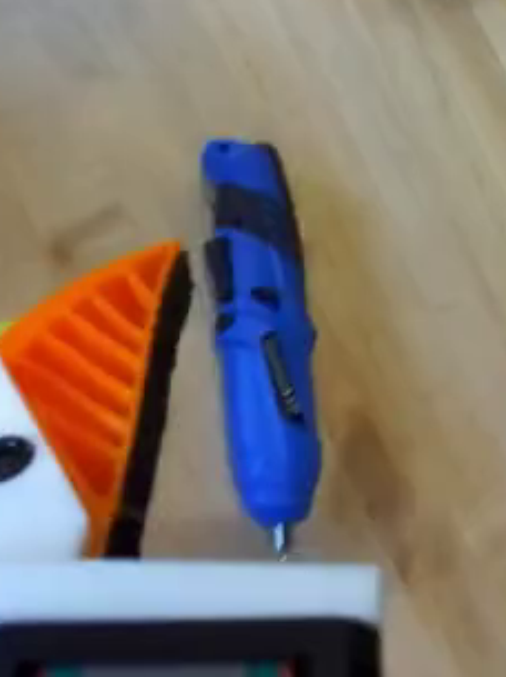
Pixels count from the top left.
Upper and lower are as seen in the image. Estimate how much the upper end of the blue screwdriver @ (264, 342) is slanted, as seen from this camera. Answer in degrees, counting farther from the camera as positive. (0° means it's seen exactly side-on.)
11
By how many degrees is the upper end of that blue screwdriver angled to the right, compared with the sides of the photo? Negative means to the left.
-6
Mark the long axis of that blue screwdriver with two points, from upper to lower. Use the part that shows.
(243, 138) and (285, 556)
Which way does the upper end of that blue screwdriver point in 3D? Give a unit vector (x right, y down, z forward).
[-0.10, -0.98, 0.18]
